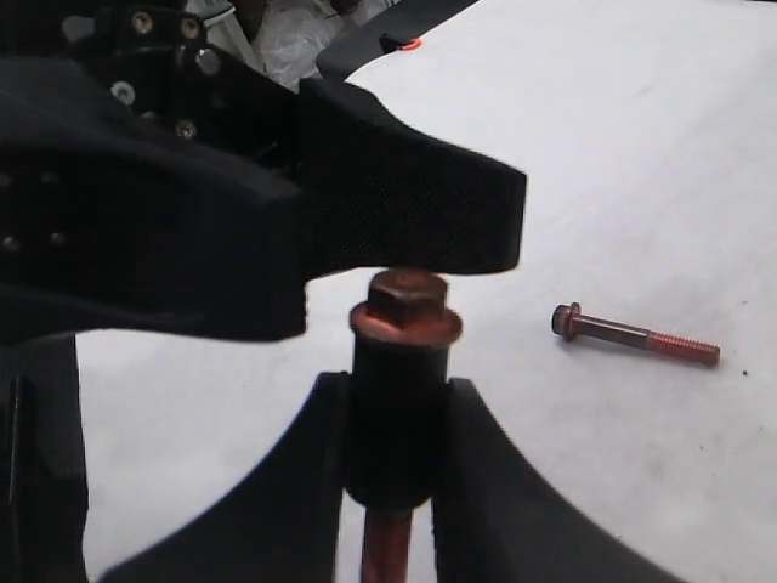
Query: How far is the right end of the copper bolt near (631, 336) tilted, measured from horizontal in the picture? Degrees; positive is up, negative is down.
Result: -14
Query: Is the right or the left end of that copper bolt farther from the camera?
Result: left
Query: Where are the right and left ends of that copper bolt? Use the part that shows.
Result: (719, 358) and (552, 317)
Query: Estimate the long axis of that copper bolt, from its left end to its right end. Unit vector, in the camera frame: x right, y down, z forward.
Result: [0.80, 0.21, -0.56]
